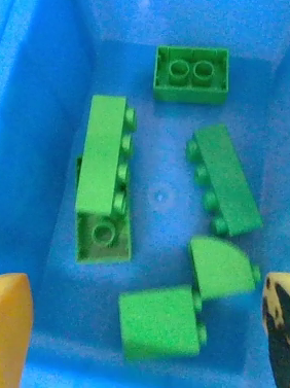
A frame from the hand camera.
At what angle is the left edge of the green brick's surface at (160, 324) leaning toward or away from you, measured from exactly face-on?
1 degree away
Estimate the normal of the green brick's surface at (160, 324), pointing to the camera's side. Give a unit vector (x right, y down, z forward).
(-0.05, -0.19, -0.98)
